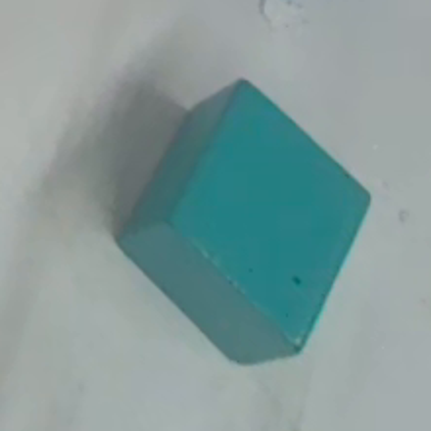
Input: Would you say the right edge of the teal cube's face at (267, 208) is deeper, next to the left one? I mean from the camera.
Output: Yes
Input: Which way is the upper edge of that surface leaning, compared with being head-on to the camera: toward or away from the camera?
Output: Away
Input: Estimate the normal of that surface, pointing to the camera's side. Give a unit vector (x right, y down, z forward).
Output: [0.37, -0.16, -0.91]
